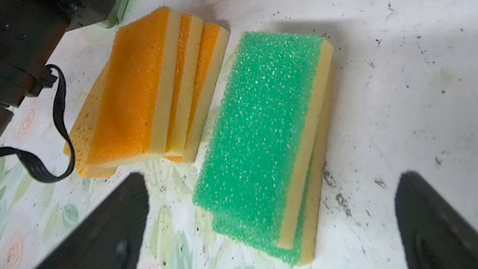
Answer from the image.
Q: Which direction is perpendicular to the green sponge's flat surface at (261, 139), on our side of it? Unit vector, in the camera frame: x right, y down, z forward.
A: (-0.61, -0.18, -0.77)
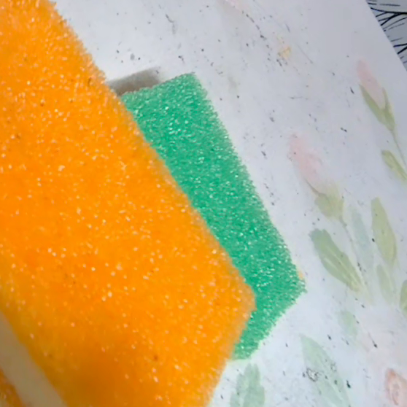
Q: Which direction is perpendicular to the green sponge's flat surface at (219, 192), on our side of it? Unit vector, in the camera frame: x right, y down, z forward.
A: (0.75, -0.31, -0.58)
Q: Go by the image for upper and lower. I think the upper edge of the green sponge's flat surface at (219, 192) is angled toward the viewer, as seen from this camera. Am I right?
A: No
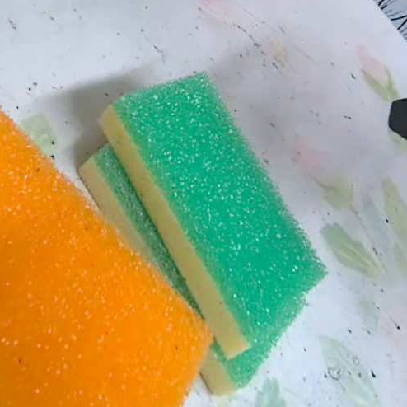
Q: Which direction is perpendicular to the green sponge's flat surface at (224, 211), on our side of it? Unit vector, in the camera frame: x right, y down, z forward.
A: (0.60, -0.42, -0.68)
